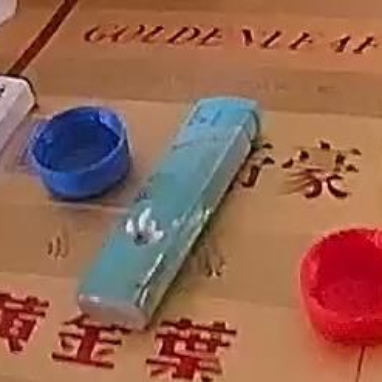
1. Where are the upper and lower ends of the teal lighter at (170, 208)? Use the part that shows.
(241, 95) and (100, 323)
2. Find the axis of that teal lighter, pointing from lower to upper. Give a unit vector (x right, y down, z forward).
(0.44, -0.71, 0.56)
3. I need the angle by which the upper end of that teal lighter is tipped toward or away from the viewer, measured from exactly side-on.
away by 33 deg
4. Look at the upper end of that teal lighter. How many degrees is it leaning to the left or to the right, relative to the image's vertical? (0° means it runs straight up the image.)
right by 32 deg
